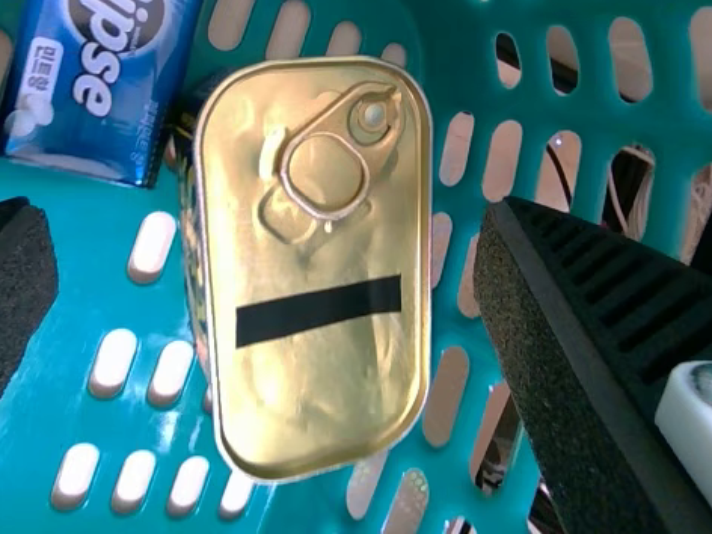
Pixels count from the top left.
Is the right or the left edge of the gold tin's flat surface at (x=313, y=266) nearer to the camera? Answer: Left
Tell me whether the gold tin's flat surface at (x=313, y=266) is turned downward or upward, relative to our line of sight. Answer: Down
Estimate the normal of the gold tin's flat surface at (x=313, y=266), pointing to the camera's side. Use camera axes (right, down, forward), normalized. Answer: [0.41, 0.32, -0.85]
